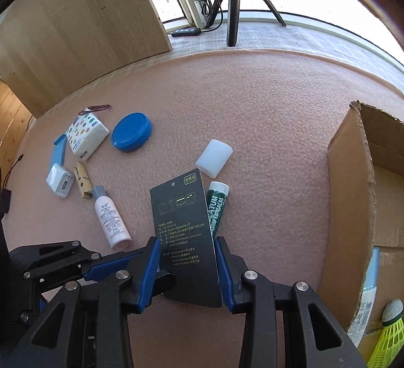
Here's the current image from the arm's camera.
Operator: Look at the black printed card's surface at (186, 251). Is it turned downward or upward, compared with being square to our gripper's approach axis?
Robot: Upward.
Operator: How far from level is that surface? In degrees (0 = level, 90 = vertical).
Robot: 18°.
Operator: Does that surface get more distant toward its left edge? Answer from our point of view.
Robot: Yes.
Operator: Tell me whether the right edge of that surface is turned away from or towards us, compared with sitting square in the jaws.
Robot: Towards us.
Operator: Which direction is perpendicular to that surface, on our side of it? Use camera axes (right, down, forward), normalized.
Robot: x=-0.50, y=-0.21, z=-0.84
